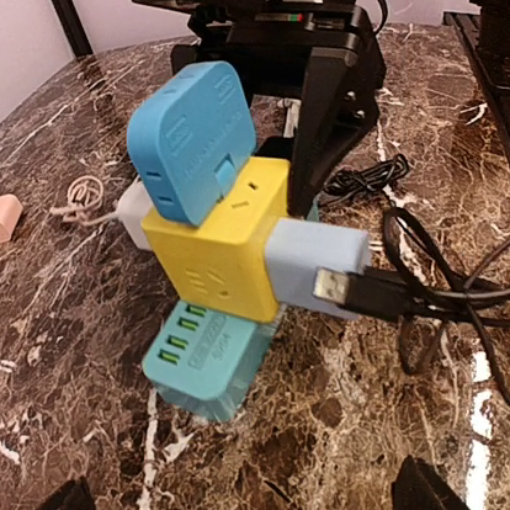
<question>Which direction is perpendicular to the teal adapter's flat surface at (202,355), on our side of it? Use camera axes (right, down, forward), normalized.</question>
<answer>[-0.16, -0.59, -0.79]</answer>
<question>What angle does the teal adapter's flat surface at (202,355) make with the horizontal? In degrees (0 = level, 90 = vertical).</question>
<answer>6°</answer>
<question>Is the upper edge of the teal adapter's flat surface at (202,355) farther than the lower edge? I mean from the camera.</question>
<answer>yes</answer>
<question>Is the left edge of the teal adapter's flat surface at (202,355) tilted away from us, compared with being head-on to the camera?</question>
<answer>yes</answer>
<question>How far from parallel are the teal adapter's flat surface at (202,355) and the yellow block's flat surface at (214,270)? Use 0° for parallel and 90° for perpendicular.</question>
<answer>81°</answer>
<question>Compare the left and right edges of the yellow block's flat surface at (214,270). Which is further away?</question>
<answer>left</answer>
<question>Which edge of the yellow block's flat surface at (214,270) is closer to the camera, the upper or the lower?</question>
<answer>upper</answer>
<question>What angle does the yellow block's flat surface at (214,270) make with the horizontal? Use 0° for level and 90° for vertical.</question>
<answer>87°</answer>
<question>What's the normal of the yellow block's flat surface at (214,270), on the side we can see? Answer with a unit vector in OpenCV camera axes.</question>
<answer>[-0.38, 0.68, -0.62]</answer>
